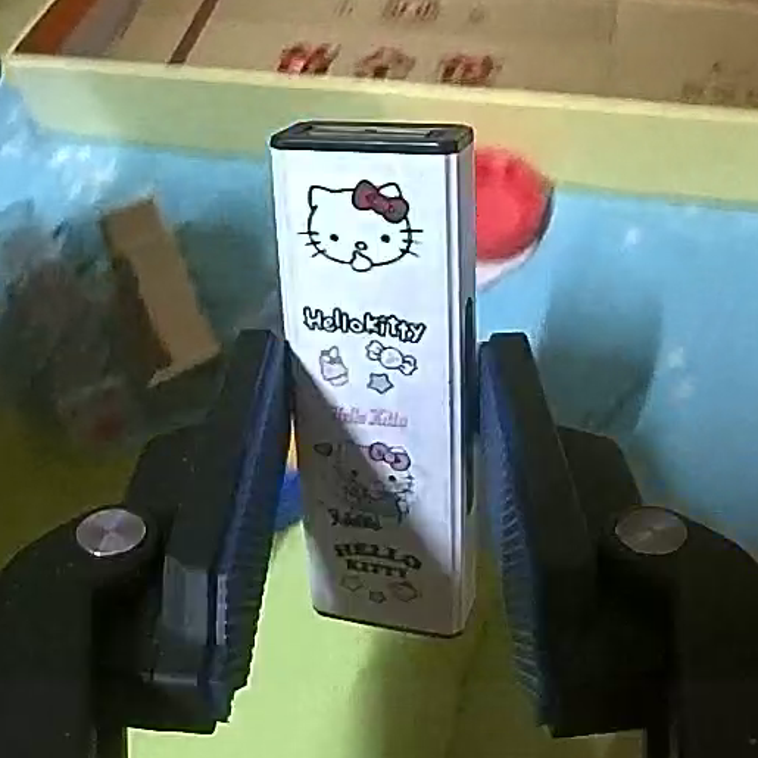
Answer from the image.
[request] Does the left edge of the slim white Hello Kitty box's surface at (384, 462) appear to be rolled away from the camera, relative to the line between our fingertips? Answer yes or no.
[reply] Yes.
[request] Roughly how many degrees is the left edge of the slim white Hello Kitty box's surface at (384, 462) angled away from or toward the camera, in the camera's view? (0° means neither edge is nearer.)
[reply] 17 deg away from the camera.
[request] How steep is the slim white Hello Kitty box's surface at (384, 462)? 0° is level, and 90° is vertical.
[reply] 50 deg.
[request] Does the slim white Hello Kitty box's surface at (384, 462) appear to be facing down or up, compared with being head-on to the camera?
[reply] Down.
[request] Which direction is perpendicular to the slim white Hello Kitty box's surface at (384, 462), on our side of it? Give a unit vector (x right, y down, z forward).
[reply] (-0.28, 0.29, -0.91)
